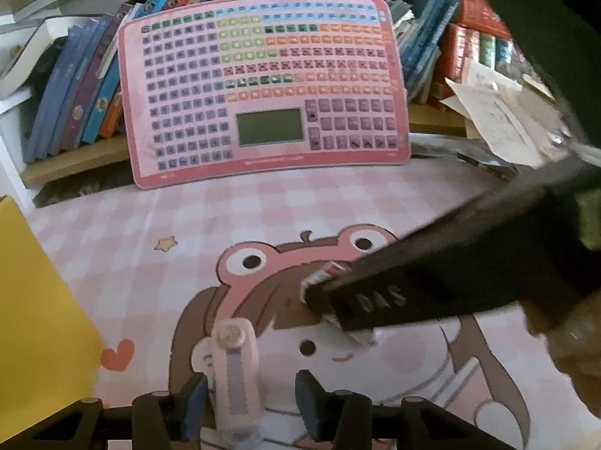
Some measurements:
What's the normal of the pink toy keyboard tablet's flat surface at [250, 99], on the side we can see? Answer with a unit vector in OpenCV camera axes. [0.12, 0.20, -0.97]
